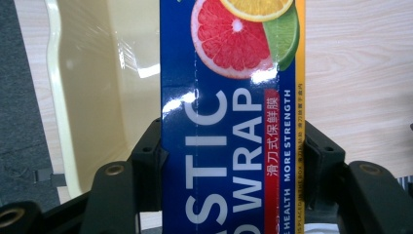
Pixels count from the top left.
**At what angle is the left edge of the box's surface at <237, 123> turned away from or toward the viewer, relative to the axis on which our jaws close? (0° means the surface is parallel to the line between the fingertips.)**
1 deg toward

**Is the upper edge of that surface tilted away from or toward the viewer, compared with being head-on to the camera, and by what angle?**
3 deg toward

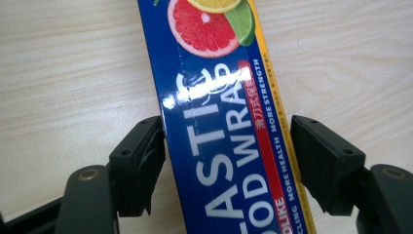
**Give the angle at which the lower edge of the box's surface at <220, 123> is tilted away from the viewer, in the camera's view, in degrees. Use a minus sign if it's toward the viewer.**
-5

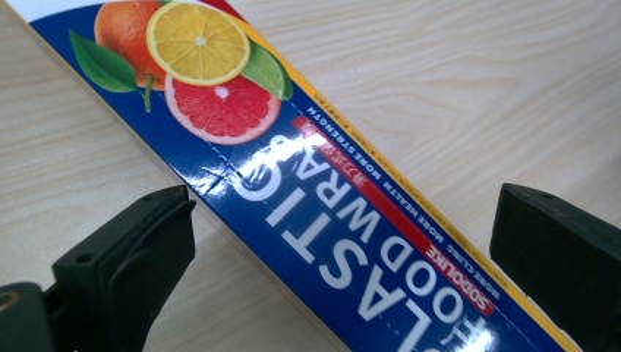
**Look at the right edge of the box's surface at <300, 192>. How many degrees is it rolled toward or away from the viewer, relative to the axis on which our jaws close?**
14 deg away

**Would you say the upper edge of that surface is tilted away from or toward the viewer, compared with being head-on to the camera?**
away

